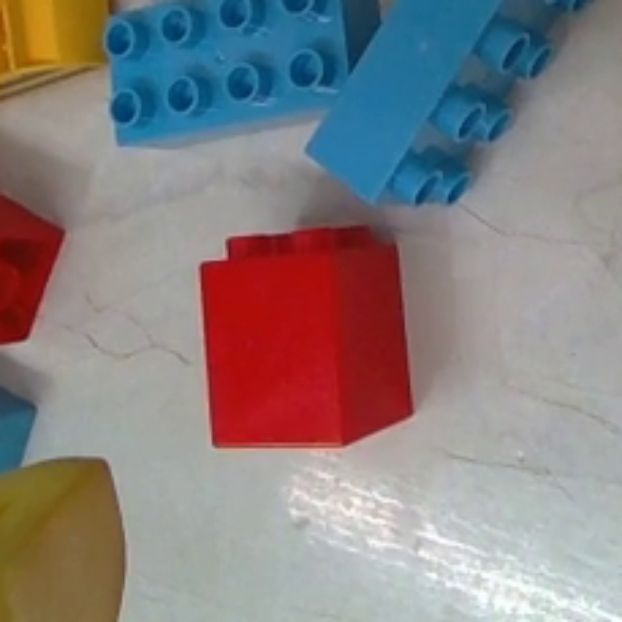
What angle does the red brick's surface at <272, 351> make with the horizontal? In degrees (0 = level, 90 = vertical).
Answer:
1 degree
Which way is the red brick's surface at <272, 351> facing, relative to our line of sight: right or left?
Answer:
left
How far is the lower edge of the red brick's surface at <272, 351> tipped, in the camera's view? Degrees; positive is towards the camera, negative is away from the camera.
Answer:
-8
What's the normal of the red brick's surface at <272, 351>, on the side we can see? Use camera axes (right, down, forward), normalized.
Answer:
[-0.51, 0.09, -0.86]
